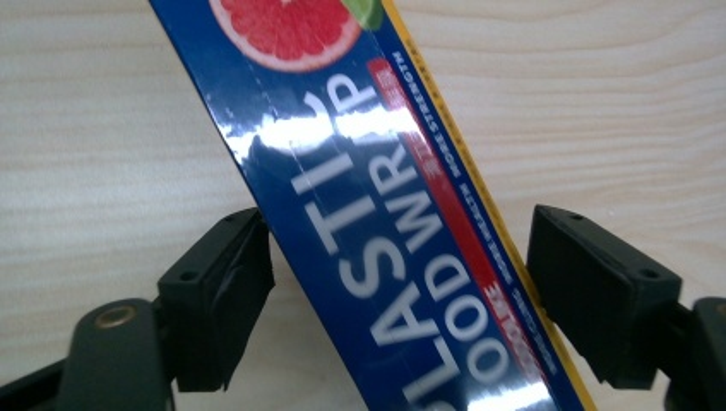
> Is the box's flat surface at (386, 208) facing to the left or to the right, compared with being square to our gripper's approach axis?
right
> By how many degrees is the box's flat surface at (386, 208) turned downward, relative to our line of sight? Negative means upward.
1
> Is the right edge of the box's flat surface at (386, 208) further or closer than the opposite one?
further
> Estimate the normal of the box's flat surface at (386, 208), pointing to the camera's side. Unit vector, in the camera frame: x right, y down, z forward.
(0.16, 0.01, -0.99)
